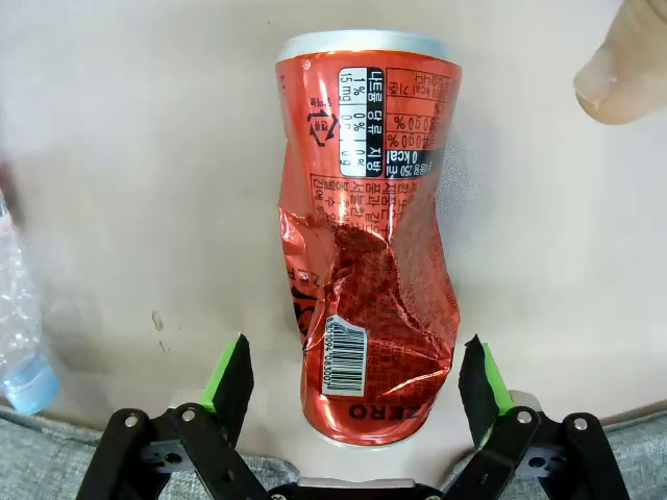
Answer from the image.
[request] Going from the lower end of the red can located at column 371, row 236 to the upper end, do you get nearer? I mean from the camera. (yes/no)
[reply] yes
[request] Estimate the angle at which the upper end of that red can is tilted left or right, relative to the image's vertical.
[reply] 2 deg left
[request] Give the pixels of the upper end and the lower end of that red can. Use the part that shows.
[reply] column 358, row 29 and column 376, row 444
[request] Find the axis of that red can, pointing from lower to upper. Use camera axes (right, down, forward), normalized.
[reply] [-0.08, -0.92, -0.39]
